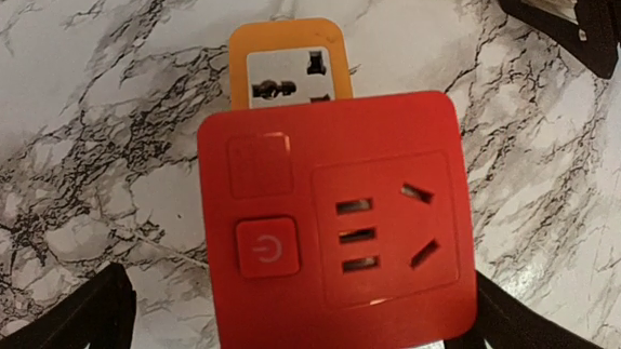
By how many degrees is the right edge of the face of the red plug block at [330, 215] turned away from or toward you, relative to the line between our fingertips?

2° away from me.

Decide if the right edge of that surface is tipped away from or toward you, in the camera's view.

Away from me.

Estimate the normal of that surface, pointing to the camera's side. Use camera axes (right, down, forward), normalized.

(0.09, -0.03, -1.00)

